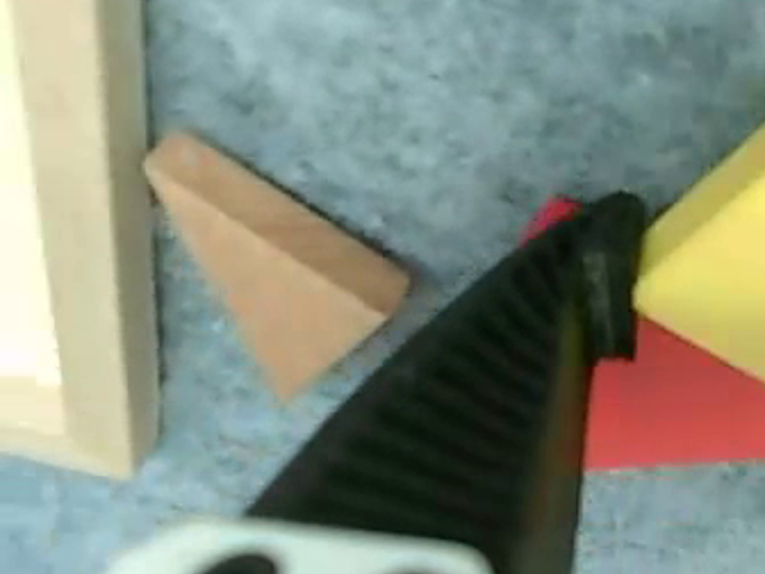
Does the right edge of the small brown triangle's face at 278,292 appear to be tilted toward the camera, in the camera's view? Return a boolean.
True
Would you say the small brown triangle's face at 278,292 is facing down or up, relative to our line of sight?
Down
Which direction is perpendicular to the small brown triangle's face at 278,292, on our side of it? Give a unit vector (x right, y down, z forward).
[-0.40, 0.72, -0.56]
